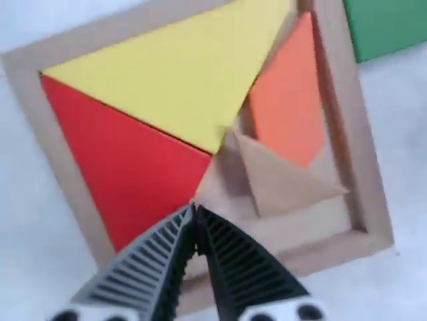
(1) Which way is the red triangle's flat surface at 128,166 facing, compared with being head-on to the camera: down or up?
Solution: Down
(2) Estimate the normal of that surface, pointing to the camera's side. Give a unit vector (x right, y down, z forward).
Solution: x=0.03, y=0.31, z=-0.95
